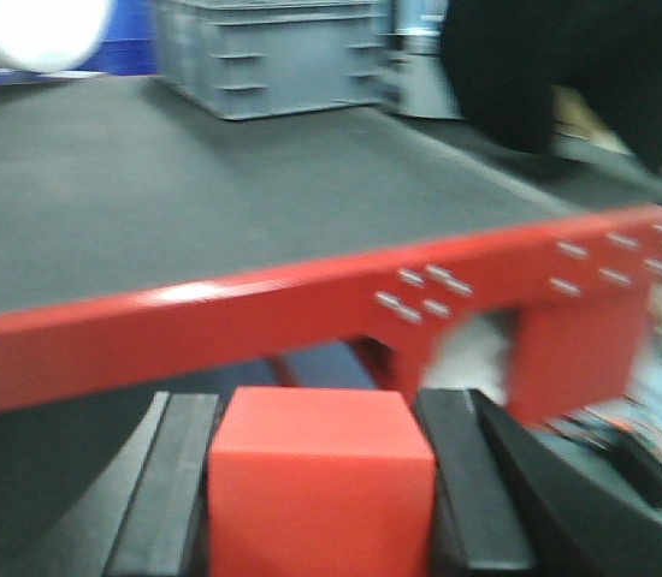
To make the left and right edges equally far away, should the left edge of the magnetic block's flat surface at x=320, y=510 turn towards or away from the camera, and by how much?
0°
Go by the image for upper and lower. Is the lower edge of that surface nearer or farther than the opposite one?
farther
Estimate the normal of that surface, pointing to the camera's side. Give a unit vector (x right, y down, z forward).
(0.02, 0.21, -0.98)
